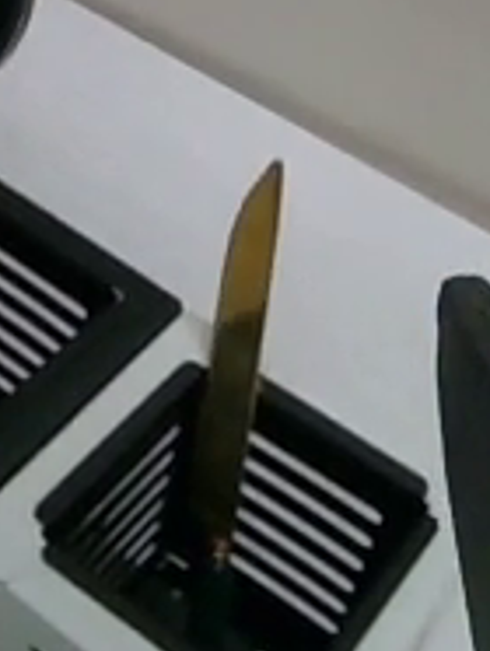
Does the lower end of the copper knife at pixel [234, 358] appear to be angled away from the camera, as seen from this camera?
Yes
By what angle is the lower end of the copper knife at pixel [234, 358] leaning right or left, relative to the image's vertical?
Left by 9 degrees
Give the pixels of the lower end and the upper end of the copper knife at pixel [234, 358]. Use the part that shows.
[202, 563] and [265, 160]
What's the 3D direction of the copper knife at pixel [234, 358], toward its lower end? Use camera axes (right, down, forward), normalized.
[-0.15, 0.95, 0.26]
